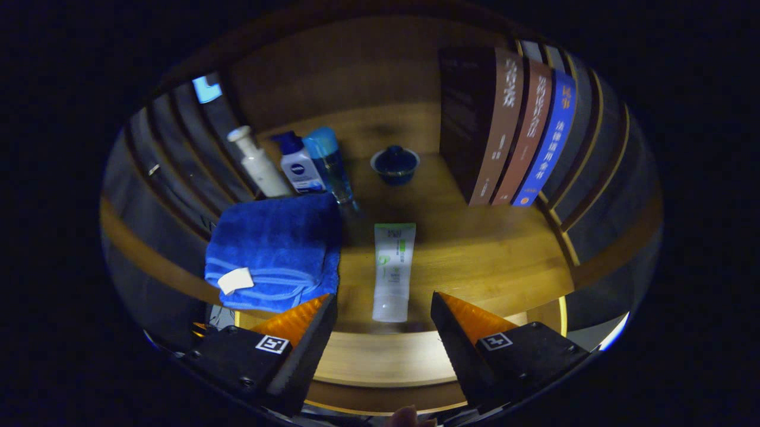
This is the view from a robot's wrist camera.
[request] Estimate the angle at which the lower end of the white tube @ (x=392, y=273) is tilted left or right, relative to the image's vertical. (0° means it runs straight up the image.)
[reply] left by 3°
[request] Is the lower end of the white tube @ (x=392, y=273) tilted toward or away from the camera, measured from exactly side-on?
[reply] toward the camera
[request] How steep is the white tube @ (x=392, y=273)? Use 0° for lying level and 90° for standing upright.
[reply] 3°
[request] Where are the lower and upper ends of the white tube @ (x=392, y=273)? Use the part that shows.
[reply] (x=389, y=322) and (x=395, y=223)
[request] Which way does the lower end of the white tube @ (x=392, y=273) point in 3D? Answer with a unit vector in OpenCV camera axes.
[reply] [-0.08, 0.77, -0.63]
